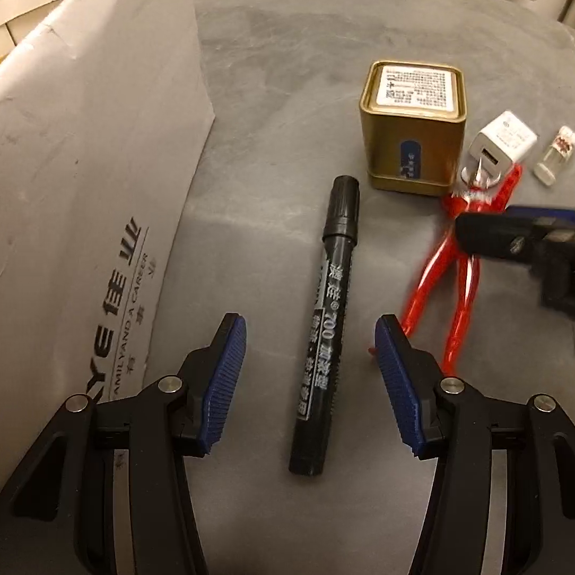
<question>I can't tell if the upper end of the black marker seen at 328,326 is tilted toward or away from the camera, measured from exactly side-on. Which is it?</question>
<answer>away</answer>
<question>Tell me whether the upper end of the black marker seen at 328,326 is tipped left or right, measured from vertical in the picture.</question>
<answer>right</answer>
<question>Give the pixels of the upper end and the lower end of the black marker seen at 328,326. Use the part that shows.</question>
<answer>347,175 and 304,475</answer>
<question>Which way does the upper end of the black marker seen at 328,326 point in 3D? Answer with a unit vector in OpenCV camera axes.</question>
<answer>[0.17, -0.94, 0.28]</answer>
